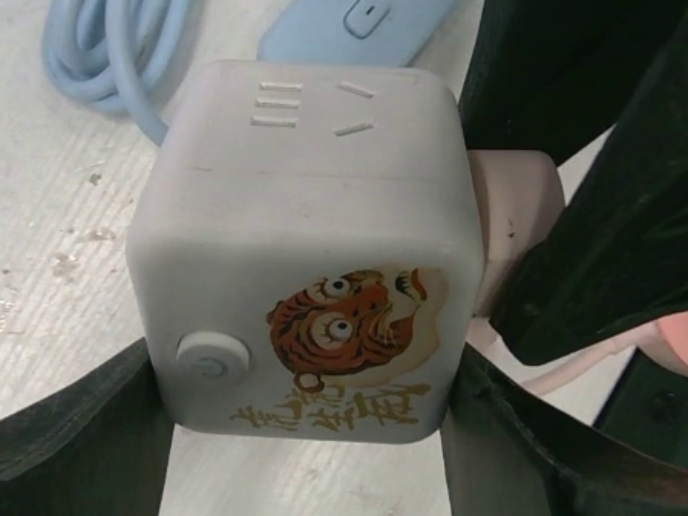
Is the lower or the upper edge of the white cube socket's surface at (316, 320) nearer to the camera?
The upper edge
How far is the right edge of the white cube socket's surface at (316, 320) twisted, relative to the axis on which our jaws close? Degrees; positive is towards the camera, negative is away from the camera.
1
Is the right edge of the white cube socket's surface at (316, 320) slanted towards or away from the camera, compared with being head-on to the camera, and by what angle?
3 degrees towards the camera
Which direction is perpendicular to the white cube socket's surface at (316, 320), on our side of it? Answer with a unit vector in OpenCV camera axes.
[-0.01, 0.61, -0.79]
